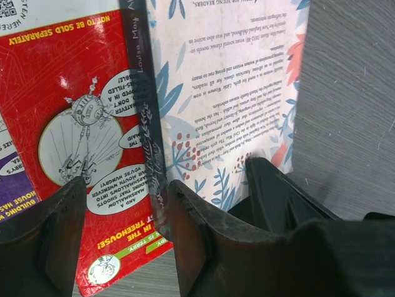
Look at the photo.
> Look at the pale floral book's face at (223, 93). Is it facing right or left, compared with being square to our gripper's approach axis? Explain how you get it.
Normal (right, down, forward): x=0.70, y=0.25, z=-0.67
Fingers: x=-0.16, y=-0.76, z=0.63
Result: Right.
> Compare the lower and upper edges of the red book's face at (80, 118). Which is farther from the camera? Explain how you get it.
Normal (right, down, forward): x=0.54, y=0.34, z=-0.77
Result: Lower.
